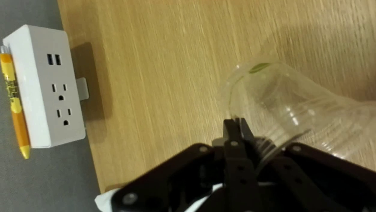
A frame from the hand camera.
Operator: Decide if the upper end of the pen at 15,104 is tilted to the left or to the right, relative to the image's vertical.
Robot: left
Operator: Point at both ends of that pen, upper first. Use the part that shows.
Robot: 3,45 and 26,158
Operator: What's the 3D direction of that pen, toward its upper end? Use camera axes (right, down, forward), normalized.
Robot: x=-0.18, y=-0.98, z=-0.01
